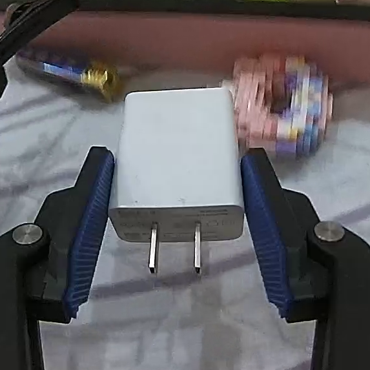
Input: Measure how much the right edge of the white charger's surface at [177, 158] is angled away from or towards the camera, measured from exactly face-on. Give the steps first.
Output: Normal (right, down, forward): [-0.10, -0.55, -0.83]
Result: 8 deg towards
